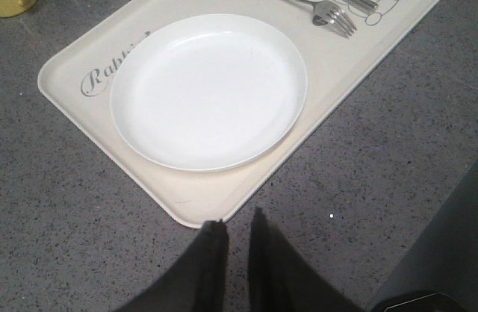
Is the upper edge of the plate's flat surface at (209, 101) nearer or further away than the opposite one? Further away
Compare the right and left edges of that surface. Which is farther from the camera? Left
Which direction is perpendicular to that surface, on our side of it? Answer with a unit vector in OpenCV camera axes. [-0.09, -0.49, -0.87]
